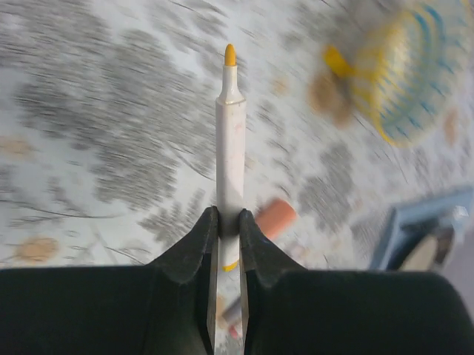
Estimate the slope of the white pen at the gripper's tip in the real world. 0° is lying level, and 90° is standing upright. 1°
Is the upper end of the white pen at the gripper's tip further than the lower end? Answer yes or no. no
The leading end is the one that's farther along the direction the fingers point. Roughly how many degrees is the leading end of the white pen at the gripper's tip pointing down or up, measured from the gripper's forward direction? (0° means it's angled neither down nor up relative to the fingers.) up by 66°
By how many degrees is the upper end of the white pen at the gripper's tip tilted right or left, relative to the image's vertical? 0°
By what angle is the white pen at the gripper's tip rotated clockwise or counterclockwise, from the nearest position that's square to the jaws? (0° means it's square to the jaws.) 0°
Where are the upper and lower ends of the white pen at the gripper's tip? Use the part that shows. 231,44 and 229,271
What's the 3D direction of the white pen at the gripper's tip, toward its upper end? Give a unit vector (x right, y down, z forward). [0.02, -0.90, -0.43]
